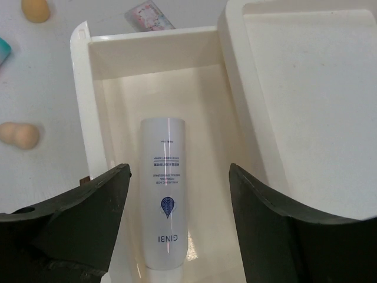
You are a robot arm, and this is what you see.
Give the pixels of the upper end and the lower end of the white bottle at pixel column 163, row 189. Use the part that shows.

column 159, row 117 and column 167, row 269

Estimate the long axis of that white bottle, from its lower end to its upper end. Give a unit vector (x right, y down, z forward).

(-0.07, -0.99, 0.14)

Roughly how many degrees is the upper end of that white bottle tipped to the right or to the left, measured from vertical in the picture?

left by 3 degrees

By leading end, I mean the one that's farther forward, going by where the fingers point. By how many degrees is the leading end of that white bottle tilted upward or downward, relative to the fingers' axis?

up by 32 degrees

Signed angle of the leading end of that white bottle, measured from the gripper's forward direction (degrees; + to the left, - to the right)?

5

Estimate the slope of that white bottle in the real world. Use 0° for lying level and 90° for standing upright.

3 degrees

